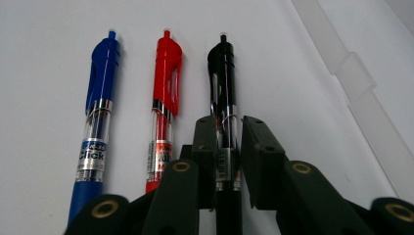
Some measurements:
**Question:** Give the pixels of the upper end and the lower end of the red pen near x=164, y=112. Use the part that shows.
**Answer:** x=172, y=31 and x=155, y=192

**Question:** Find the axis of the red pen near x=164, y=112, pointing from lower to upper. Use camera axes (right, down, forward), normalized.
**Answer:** x=0.01, y=-0.91, z=0.41

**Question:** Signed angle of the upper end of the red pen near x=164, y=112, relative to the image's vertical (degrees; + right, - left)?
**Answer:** 6

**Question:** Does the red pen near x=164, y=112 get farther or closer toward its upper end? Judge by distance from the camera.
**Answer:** Farther.

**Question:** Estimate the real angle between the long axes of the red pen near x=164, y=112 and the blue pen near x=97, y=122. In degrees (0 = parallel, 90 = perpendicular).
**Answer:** 6°.

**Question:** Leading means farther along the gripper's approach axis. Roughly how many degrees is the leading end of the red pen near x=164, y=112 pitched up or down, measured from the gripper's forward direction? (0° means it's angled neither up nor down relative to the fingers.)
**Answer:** Up by 48°.

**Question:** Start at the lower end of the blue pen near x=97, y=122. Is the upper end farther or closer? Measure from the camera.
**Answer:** Farther.

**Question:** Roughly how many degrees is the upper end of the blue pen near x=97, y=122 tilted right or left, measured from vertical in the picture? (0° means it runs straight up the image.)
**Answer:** Right by 8°.

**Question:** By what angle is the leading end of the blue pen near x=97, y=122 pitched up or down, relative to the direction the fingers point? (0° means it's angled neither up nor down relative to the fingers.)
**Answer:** Up by 48°.

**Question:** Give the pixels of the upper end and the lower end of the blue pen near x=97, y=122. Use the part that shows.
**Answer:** x=110, y=29 and x=84, y=221

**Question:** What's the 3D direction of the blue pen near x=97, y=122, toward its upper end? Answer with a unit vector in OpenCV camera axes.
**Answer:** x=-0.09, y=-0.91, z=0.41

